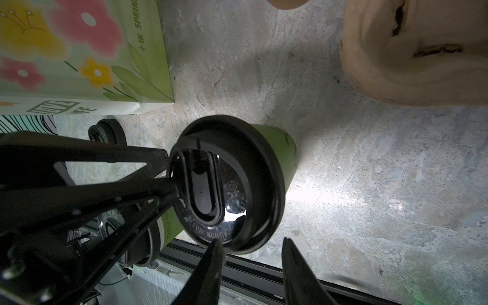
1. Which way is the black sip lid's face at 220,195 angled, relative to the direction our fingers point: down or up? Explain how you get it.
Normal (right, down, forward): (-0.46, 0.22, -0.86)
Fingers: (0.03, -0.46, 0.89)
Result: up
